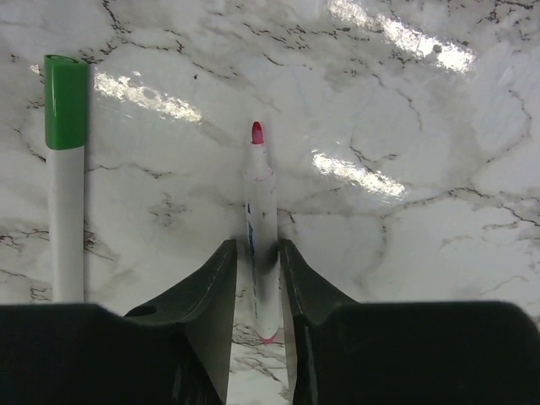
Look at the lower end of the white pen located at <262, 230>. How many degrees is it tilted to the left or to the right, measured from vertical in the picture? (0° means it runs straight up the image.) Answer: Right by 3°
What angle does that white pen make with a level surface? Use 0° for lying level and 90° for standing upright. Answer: 2°
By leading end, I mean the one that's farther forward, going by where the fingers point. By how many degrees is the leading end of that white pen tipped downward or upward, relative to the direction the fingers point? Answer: Up by 67°
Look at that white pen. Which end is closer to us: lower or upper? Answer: Upper
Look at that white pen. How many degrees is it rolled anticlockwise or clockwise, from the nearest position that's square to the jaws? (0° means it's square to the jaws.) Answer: Anticlockwise by 2°
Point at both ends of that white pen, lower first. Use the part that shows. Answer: <268, 343> and <256, 122>
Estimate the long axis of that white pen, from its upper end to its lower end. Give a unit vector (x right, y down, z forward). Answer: [0.04, 0.90, 0.44]
